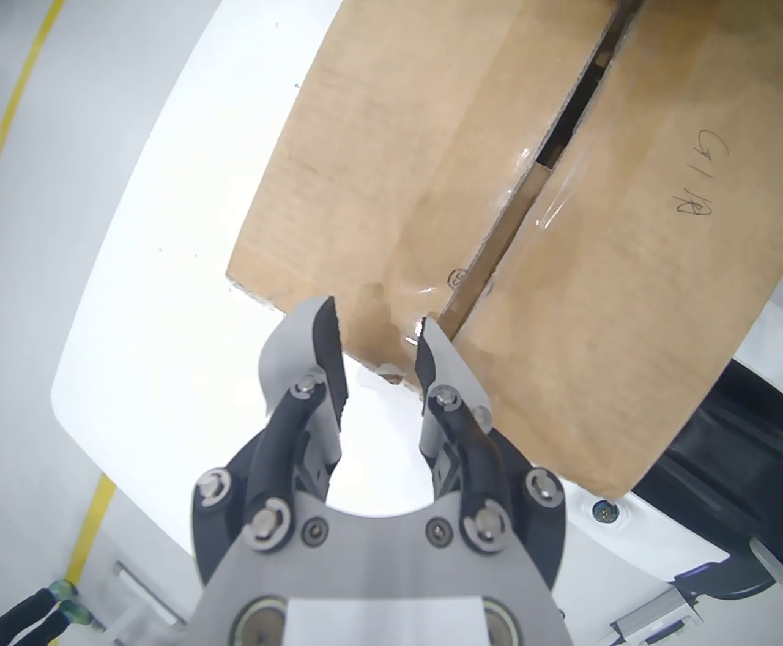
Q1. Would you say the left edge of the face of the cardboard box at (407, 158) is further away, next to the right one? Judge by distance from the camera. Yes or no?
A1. yes

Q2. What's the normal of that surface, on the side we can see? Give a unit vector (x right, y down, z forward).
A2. x=-0.19, y=0.10, z=-0.98

